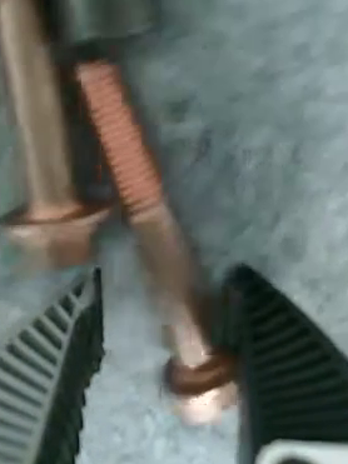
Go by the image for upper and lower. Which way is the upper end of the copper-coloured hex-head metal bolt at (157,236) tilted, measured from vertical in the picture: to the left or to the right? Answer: To the left.
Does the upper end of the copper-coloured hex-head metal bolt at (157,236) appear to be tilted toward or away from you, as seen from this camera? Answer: Toward me.
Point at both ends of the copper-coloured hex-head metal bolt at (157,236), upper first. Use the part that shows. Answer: (95,59) and (220,416)
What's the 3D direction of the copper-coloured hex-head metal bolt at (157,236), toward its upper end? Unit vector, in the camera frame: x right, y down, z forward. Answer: (-0.30, -0.90, -0.32)
